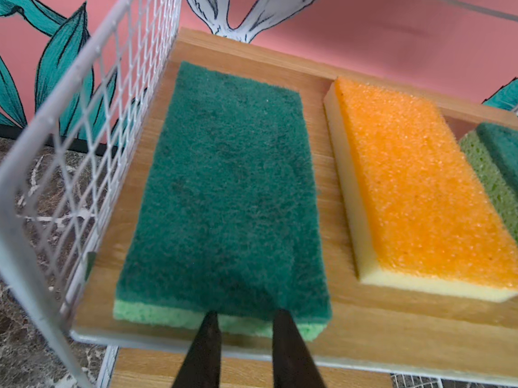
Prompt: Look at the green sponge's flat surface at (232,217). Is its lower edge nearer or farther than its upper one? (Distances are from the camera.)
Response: nearer

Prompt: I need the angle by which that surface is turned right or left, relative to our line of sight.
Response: 11° right

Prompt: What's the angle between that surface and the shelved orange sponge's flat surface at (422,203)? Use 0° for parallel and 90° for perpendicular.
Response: 2°

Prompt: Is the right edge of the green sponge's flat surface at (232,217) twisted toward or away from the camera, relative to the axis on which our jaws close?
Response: away from the camera

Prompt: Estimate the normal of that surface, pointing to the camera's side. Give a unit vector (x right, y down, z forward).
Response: (0.23, -0.56, -0.79)

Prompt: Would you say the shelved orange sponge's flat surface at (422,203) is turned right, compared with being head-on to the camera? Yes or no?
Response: yes

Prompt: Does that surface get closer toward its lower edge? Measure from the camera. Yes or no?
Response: yes

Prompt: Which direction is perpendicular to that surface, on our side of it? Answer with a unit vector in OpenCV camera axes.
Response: (0.25, -0.54, -0.80)

